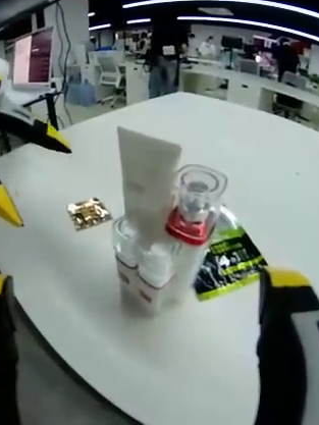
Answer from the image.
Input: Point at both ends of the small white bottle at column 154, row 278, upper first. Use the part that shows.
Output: column 158, row 243 and column 149, row 314
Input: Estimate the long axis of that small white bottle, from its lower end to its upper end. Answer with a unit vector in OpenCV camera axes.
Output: (0.06, -0.79, -0.61)
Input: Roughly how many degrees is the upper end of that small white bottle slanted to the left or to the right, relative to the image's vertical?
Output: to the right by 7 degrees
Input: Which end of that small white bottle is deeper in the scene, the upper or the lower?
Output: the lower end
